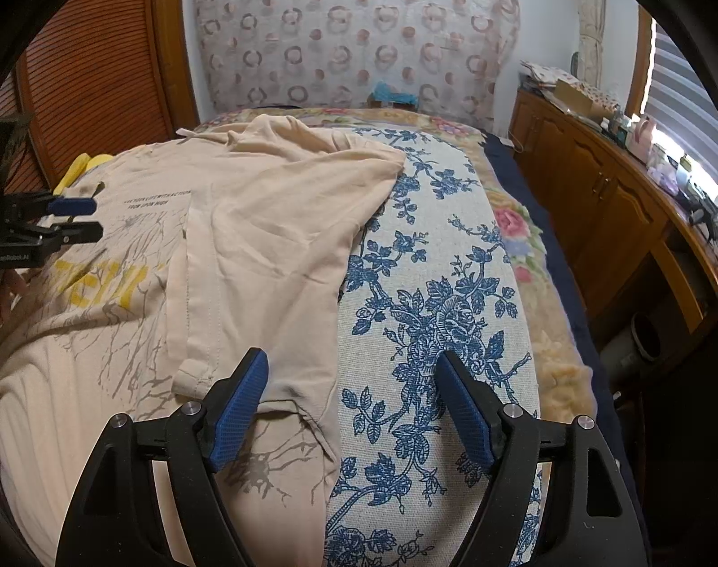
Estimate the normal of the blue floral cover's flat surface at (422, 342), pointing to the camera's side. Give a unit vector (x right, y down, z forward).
[0.01, -0.62, -0.78]
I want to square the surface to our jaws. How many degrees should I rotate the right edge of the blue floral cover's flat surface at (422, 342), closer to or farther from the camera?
Turn it farther from the camera by 1°.
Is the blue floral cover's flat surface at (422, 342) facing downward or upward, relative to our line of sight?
Upward.
